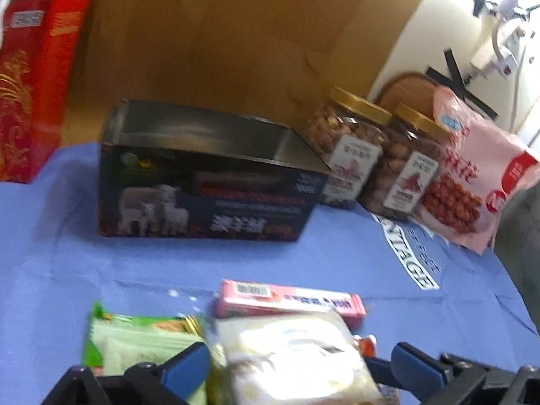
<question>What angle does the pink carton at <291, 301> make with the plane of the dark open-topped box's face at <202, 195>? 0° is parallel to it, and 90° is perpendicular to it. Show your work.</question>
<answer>Ends: right <366, 305>; left <215, 296>
Axis, left to right (right, down, forward): [0.94, 0.18, 0.30]
Other normal: [0.31, 0.54, -0.78]
Result: 9°</answer>
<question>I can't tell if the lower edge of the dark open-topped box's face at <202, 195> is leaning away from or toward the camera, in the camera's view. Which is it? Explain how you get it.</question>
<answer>Normal (right, down, forward): [0.31, 0.54, -0.78]
Result: Away</answer>
